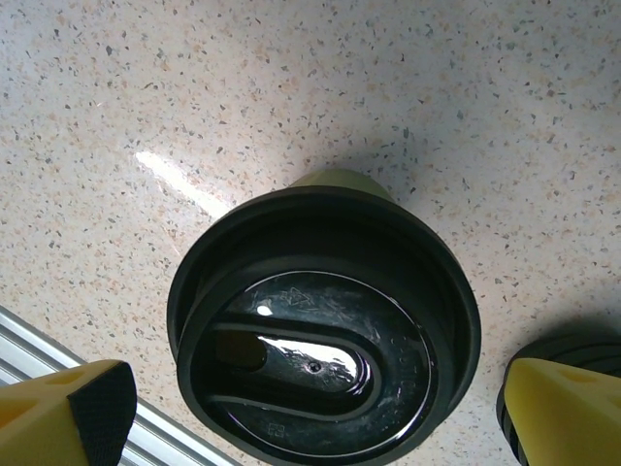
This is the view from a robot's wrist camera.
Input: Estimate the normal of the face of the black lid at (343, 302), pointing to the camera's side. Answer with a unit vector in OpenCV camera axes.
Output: (-0.09, 0.34, -0.93)
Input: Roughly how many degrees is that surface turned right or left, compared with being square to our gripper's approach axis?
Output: 5° left.
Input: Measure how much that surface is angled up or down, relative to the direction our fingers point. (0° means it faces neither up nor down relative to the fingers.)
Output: 6° up.
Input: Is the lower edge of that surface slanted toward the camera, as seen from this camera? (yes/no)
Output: No.
